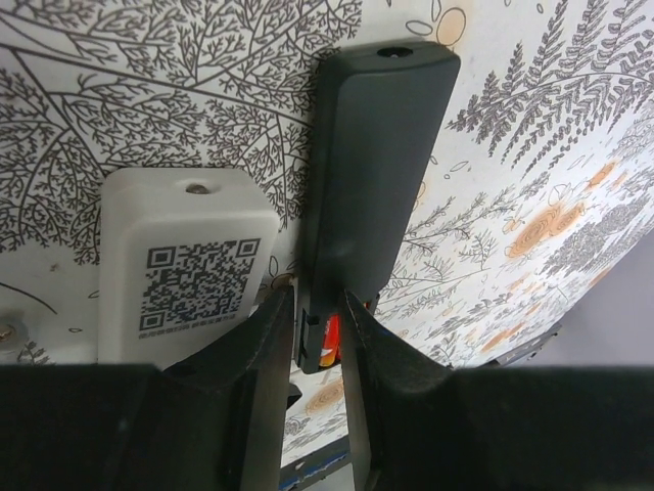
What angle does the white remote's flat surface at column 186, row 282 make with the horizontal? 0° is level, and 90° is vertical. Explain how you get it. Normal (right, down, forward): x=0.52, y=0.63, z=-0.57
Up: x=0.52, y=0.65, z=-0.56
Result: 1 deg
